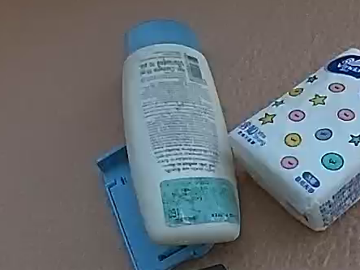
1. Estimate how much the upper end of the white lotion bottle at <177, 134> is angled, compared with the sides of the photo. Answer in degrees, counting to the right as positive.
-11
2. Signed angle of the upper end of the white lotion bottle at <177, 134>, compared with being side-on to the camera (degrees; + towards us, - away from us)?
-45
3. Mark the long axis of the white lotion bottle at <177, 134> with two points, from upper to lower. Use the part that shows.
<157, 20> and <199, 248>
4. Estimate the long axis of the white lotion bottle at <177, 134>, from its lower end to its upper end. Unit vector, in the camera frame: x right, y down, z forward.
(-0.15, -0.73, 0.67)
